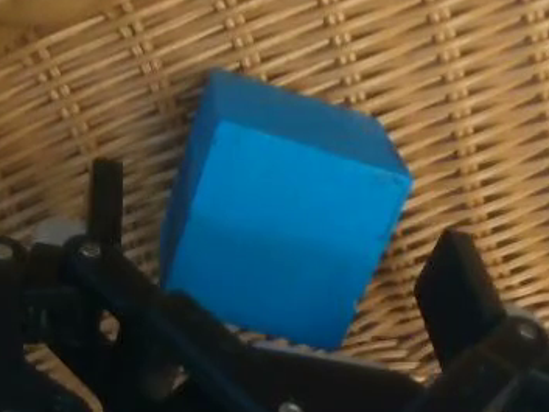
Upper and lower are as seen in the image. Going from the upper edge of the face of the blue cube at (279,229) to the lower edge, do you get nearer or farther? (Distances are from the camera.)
Farther
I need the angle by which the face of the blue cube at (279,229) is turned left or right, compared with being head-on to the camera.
Right by 4°
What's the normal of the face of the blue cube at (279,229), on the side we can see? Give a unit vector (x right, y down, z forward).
x=0.07, y=0.35, z=-0.94
